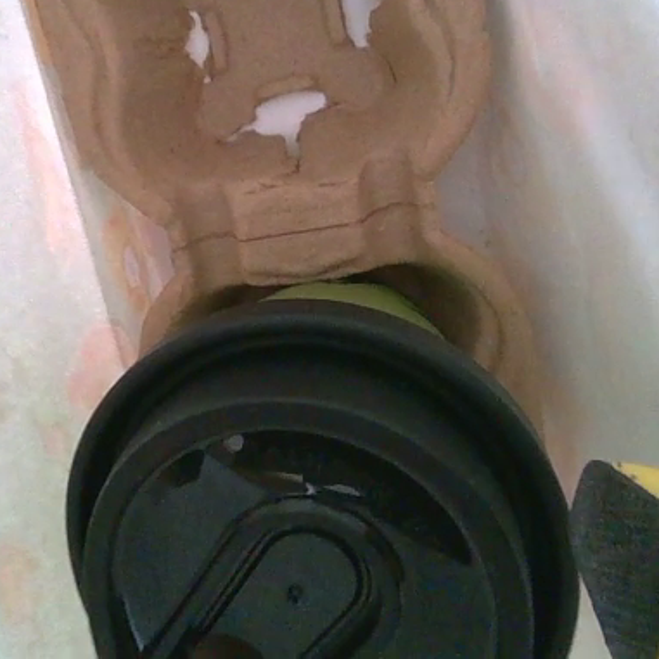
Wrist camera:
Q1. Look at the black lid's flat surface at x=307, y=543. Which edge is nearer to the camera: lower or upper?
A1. Upper

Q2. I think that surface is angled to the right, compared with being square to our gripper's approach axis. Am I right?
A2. No

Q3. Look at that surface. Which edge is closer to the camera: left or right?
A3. Right

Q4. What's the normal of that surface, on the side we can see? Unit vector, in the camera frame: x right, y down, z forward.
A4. x=-0.08, y=0.34, z=-0.94

